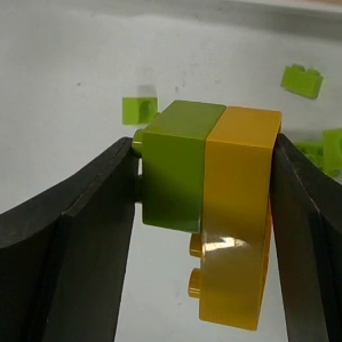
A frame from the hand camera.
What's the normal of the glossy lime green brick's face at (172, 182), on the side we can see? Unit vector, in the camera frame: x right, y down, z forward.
[-0.31, 0.43, -0.85]

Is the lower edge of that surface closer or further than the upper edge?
Further.

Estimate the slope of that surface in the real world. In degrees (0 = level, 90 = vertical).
29 degrees.

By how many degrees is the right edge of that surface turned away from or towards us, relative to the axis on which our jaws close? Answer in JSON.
{"direction": "towards", "degrees": 12}

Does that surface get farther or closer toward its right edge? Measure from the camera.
Closer.

